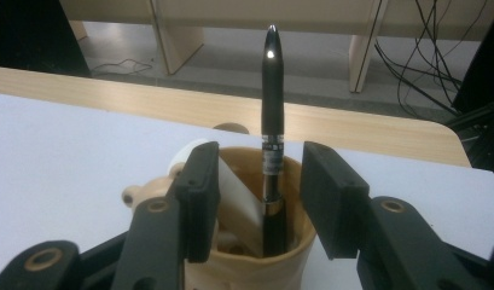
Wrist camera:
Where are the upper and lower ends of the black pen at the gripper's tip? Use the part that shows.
(273, 25) and (272, 257)
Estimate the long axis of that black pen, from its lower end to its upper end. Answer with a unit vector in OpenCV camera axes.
[-0.01, -0.99, -0.17]
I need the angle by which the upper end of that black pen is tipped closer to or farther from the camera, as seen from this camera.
11° closer to the camera
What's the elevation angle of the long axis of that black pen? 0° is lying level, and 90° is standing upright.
57°
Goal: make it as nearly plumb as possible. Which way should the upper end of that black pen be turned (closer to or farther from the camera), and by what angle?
Turn it 33° closer to the camera
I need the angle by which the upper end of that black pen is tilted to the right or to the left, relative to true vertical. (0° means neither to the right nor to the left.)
3° to the left
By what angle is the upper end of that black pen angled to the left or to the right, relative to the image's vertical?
0°
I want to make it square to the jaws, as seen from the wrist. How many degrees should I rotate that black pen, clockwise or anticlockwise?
Turn it 1° clockwise
